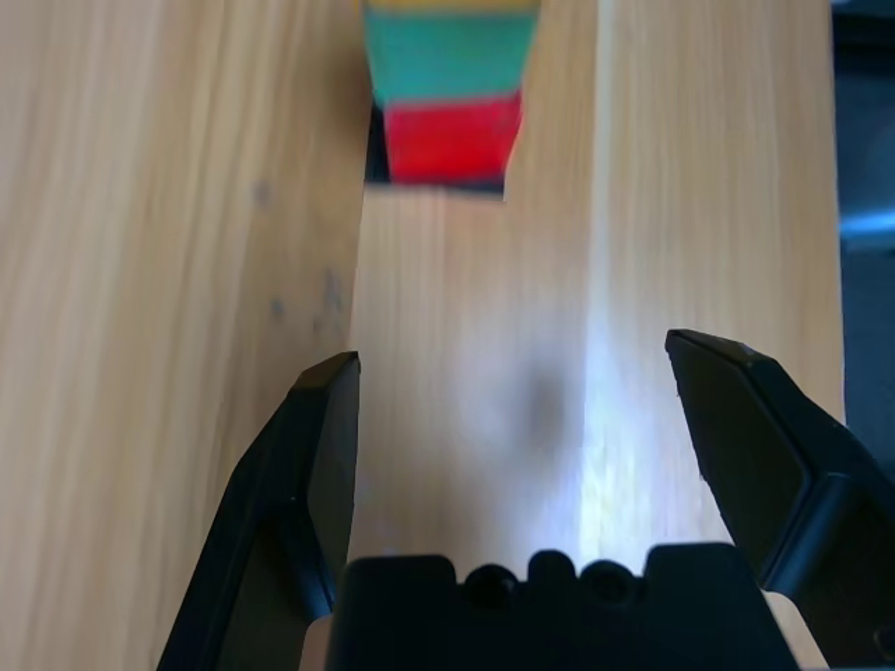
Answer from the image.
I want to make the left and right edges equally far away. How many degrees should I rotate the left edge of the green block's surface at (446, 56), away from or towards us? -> turn it away from us by 4 deg
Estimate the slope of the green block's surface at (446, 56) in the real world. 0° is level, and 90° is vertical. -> 88 deg
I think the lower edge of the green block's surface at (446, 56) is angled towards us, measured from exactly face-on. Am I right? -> no
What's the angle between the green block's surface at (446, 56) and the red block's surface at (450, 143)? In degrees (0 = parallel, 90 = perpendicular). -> 1 deg
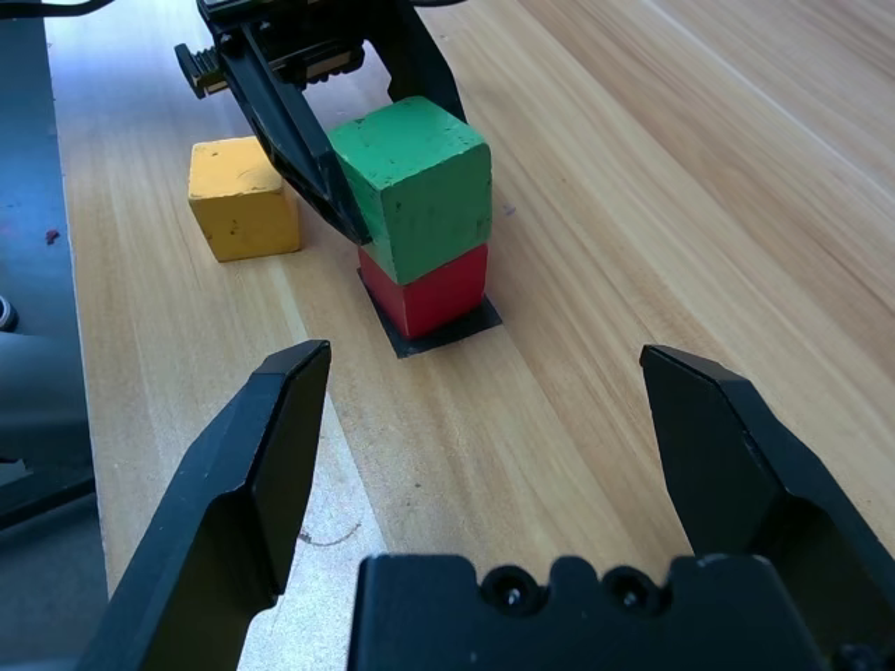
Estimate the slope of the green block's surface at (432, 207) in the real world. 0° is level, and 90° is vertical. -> 82 deg
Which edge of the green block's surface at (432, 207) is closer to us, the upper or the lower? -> the upper edge
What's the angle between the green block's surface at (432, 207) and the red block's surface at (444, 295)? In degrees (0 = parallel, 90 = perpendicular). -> 7 deg
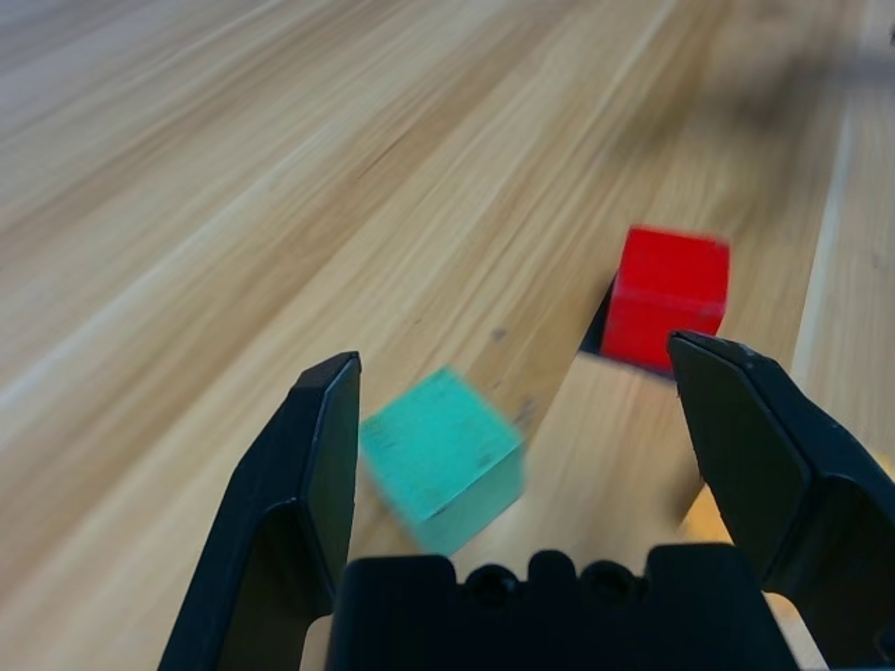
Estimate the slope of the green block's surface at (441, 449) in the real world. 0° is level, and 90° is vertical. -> 1 deg
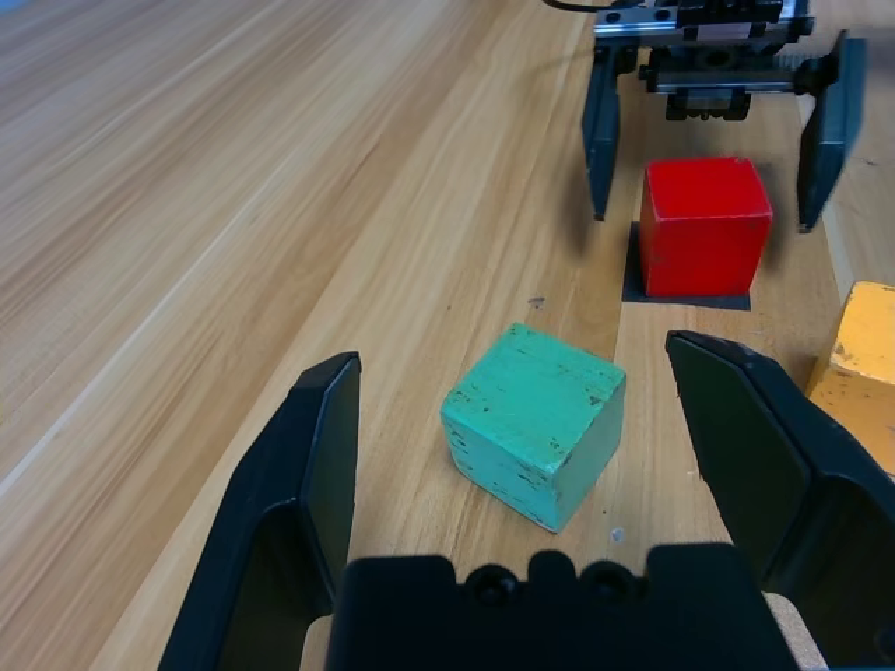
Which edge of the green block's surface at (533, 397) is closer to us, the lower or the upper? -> the lower edge
